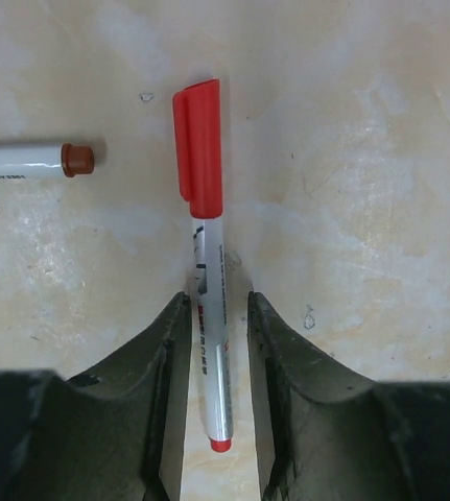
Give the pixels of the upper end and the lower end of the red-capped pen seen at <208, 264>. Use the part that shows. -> <195, 80> and <222, 451>
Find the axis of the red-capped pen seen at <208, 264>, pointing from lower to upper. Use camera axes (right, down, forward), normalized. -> (-0.06, -0.95, -0.32)
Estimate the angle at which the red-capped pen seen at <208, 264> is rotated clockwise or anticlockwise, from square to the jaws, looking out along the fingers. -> 3° anticlockwise
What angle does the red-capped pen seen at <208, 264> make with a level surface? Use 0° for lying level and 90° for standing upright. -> 1°
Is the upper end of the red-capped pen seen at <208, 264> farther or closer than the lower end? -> Closer
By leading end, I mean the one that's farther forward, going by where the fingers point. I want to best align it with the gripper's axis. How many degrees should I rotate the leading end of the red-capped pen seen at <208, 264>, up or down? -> Turn it 59° down
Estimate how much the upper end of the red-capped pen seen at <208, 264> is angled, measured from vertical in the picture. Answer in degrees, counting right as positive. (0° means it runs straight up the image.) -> -4
